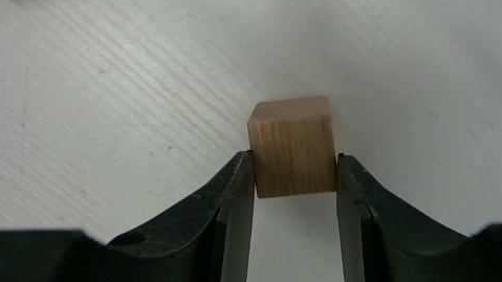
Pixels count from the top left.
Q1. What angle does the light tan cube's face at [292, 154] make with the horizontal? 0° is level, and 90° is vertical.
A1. 5 deg

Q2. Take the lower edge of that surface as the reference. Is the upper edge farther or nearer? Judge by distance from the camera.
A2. Nearer

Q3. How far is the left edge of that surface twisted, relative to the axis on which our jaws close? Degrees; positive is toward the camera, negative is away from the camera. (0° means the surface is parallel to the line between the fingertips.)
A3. -3

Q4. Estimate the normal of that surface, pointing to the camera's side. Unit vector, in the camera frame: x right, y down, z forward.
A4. x=-0.17, y=0.27, z=-0.95

